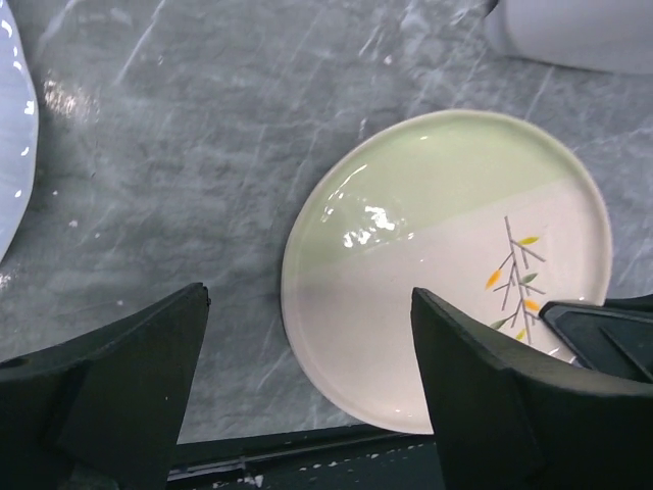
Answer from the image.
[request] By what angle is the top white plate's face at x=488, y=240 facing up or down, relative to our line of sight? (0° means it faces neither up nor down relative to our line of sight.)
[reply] 12° down.
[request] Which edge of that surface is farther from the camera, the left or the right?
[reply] The right edge.
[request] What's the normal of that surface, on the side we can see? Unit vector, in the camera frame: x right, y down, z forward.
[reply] x=0.10, y=0.20, z=-0.98
